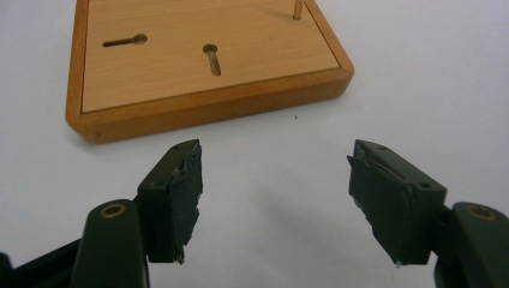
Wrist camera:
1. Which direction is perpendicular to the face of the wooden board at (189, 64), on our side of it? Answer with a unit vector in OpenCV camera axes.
(0.05, -0.44, -0.90)
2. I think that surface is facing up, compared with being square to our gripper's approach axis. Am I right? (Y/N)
Y
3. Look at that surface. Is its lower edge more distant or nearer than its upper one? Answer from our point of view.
Nearer.
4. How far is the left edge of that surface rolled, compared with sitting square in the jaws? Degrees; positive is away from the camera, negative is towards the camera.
-2
